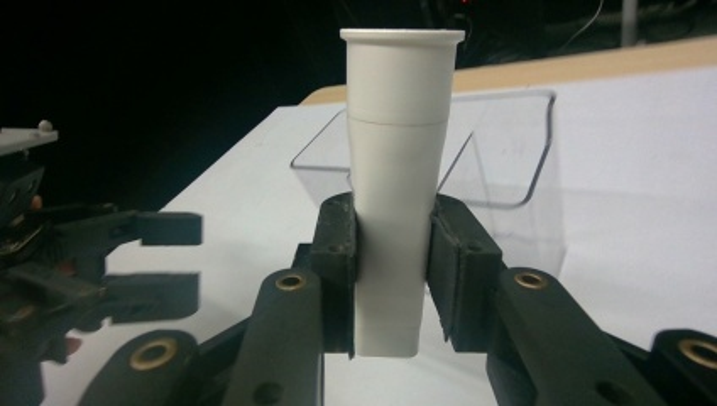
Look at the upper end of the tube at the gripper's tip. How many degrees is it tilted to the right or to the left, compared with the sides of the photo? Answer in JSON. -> {"direction": "right", "degrees": 3}
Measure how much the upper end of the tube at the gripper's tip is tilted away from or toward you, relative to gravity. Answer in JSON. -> {"direction": "away", "degrees": 7}
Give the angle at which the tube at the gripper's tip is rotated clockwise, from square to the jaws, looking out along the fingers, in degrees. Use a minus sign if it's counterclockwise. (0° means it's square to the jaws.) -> 0
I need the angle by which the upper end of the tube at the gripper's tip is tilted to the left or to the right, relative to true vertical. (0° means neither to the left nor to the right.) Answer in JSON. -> {"direction": "right", "degrees": 25}
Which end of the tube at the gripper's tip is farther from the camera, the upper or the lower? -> the lower end
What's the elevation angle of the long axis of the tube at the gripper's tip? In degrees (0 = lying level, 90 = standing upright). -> 64°
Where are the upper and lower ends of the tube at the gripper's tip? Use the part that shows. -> (x=401, y=29) and (x=384, y=357)
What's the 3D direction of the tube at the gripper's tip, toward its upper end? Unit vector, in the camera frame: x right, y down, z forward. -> x=0.01, y=-0.89, z=-0.45
